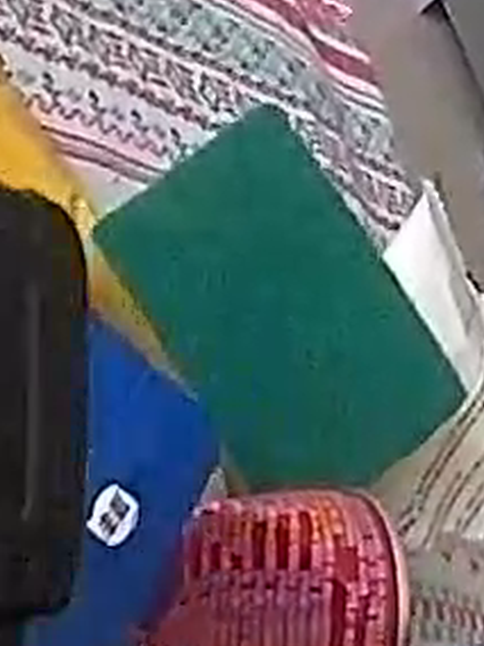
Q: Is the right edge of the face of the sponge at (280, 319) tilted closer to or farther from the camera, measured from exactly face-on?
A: Farther.
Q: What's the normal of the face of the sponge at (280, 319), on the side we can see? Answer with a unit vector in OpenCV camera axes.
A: (0.20, -0.21, -0.96)
